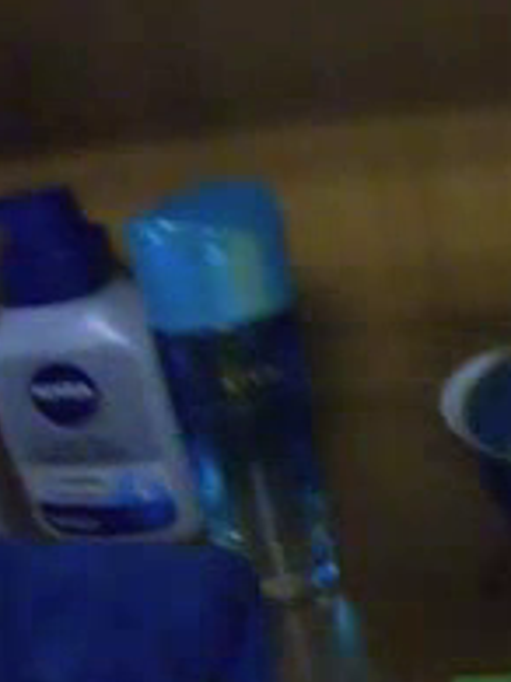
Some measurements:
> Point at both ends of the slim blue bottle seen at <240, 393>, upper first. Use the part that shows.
<190, 186> and <297, 598>
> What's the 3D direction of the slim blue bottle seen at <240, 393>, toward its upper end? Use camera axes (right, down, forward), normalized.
(-0.19, -0.88, -0.43)
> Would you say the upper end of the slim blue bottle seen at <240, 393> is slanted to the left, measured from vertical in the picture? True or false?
true
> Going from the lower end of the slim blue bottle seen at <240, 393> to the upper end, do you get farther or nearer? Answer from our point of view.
nearer
